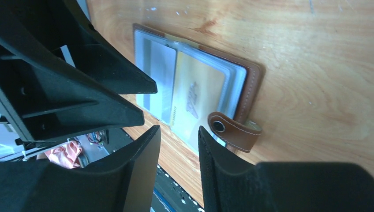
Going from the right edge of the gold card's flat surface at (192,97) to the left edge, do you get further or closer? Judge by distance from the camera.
Further.
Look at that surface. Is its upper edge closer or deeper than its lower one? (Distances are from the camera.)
Closer.
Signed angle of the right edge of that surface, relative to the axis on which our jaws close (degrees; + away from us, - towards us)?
-48
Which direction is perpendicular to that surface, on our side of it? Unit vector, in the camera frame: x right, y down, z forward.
[-0.74, 0.27, -0.62]
